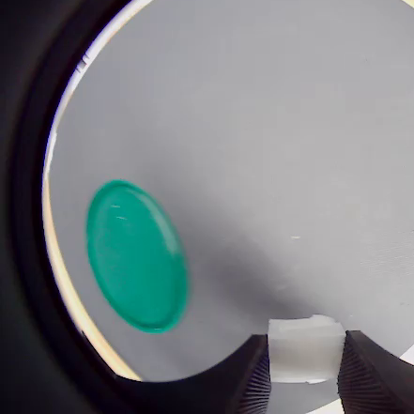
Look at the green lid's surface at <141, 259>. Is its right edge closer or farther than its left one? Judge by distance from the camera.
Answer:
Closer.
